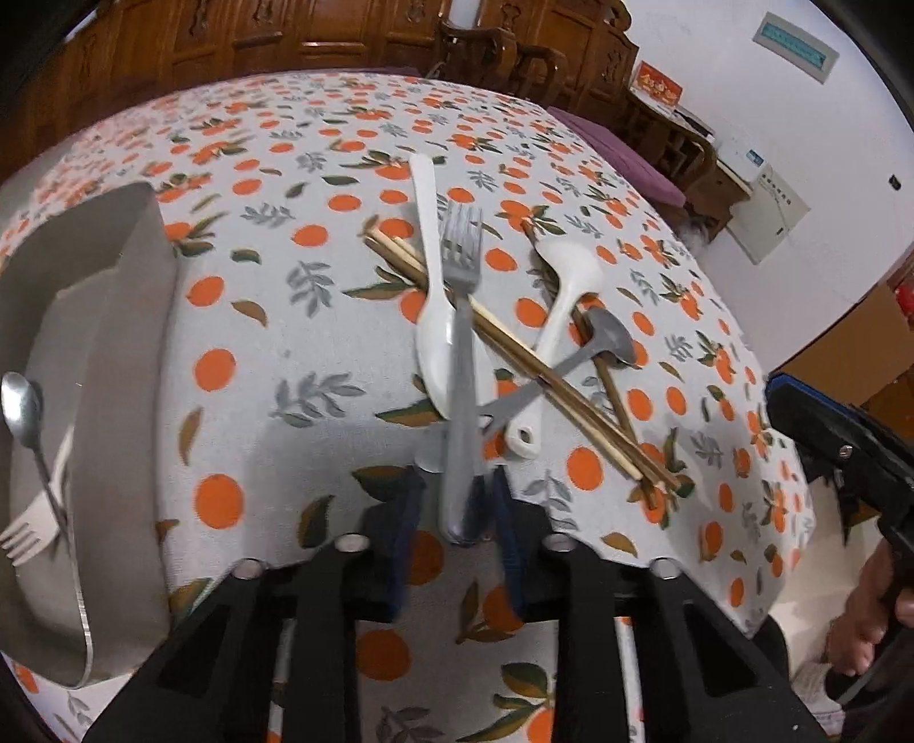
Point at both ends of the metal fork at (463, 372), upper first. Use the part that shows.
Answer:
(462, 200) and (462, 544)
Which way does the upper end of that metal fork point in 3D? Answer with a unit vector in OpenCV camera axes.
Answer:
[0.01, -0.81, 0.59]
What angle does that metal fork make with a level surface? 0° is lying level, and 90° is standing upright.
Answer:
4°
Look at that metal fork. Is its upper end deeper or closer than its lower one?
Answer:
deeper
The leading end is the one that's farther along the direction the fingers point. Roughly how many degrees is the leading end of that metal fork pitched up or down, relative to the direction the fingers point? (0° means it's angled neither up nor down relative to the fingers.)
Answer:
up by 42°
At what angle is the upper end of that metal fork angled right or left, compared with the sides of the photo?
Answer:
0°
